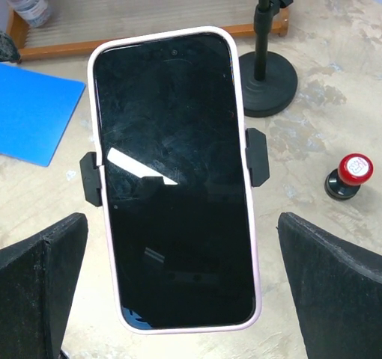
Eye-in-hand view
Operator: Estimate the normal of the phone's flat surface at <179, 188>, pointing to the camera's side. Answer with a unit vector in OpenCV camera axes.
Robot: [-0.09, 0.04, -1.00]
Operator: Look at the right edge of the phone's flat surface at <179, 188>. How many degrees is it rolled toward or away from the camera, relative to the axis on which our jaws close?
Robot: 6° toward the camera
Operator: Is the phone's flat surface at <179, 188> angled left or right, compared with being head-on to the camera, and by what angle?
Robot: 7° left
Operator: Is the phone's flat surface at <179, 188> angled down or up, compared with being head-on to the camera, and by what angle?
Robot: 4° down
